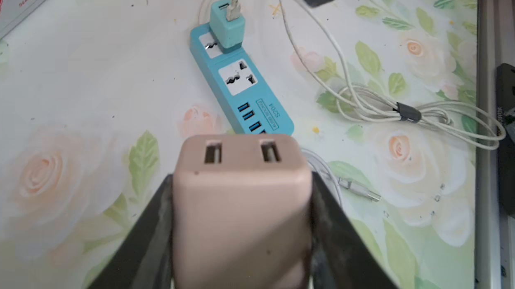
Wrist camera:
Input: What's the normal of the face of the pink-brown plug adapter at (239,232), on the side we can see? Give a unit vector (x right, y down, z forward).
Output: [0.10, 0.41, -0.90]
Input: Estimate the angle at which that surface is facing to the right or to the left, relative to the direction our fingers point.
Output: 4° right
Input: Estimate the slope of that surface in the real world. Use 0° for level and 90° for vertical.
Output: 43°
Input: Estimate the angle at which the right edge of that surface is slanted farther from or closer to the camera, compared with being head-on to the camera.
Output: 3° farther
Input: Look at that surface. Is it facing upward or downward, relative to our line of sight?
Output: Down
